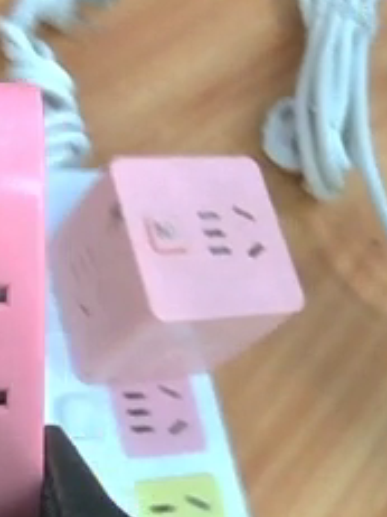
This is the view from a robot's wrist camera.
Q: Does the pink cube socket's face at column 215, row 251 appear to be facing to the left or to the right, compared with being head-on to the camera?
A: right
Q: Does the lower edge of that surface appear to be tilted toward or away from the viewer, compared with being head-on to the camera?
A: toward
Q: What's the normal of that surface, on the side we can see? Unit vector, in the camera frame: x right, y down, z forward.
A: [0.49, -0.44, -0.75]
